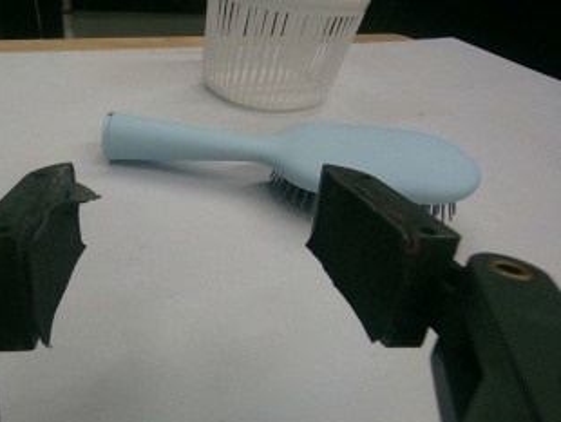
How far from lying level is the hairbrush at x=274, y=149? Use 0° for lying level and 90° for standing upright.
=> 8 degrees.
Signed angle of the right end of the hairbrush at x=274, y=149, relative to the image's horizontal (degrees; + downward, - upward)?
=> 4
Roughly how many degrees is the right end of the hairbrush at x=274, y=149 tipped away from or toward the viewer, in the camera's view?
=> 6 degrees away from the viewer.
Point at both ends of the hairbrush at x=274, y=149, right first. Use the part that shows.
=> x=484, y=163 and x=102, y=139
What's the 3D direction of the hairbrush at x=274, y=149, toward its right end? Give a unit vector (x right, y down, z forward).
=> [0.99, 0.09, 0.12]
